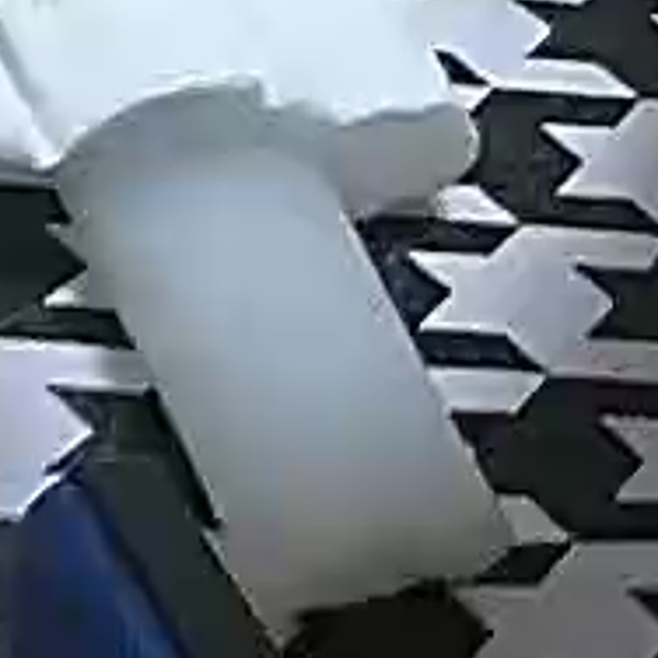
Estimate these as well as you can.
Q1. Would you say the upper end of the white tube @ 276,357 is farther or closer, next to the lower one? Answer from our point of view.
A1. farther

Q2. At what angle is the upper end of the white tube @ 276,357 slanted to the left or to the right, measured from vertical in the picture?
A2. 25 degrees to the left

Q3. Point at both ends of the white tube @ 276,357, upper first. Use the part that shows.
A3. 152,96 and 392,620

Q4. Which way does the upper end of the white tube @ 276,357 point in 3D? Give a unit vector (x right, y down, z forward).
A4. [-0.42, -0.82, 0.39]

